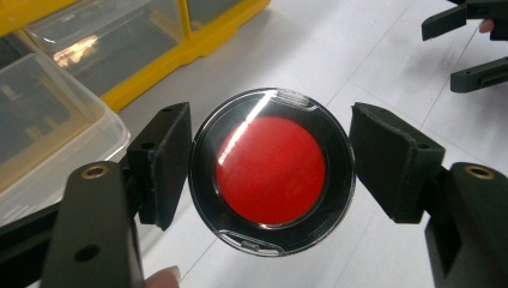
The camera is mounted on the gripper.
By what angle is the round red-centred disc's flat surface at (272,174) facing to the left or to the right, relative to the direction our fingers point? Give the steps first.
Normal (right, down, forward): [0.01, -0.20, -0.98]
Fingers: [0.00, -0.30, 0.95]
Result: 1 degree right
